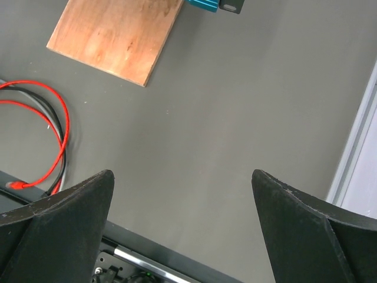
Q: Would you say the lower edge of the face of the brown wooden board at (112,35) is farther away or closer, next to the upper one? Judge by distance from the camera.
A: closer
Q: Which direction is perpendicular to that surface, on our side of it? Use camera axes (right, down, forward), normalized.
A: (-0.03, -0.09, -1.00)
